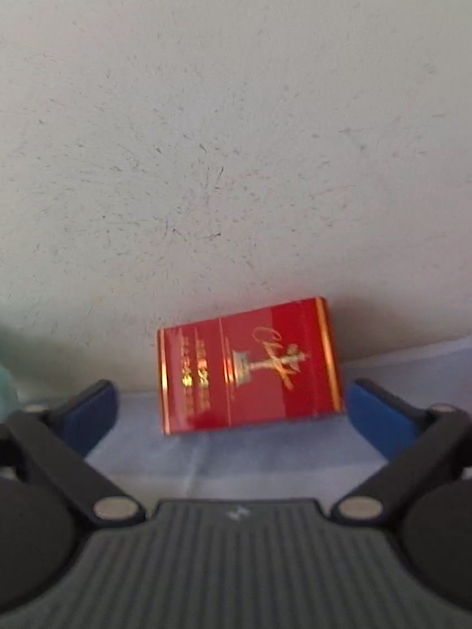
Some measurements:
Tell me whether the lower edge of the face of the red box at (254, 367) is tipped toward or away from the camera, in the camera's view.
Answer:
Toward the camera.
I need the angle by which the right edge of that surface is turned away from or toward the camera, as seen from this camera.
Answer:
17° toward the camera.
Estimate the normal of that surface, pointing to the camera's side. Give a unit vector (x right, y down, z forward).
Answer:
[-0.33, -0.36, -0.88]
